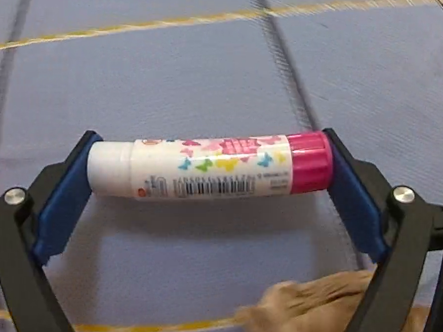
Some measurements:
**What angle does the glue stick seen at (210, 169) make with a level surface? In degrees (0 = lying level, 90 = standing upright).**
2 degrees

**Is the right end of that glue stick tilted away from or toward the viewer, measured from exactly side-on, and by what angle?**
0 degrees

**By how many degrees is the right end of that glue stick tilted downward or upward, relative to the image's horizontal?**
2 degrees up

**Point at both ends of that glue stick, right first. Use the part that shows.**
(332, 158) and (87, 167)

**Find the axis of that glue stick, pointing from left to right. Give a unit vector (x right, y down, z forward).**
(1.00, -0.05, 0.04)

